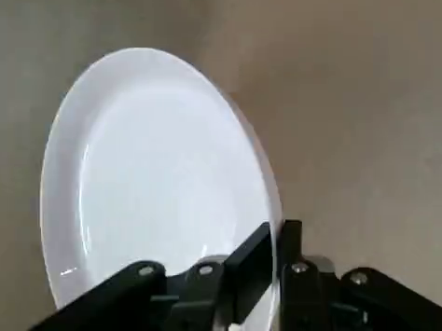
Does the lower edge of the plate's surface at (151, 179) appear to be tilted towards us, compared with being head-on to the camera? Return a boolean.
false
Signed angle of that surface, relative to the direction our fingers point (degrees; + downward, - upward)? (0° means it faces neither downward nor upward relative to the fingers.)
0
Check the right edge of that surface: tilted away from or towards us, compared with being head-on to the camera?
towards
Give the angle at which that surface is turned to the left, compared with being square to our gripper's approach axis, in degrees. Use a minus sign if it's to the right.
22
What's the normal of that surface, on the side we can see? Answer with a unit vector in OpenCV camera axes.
[-0.56, 0.24, -0.79]
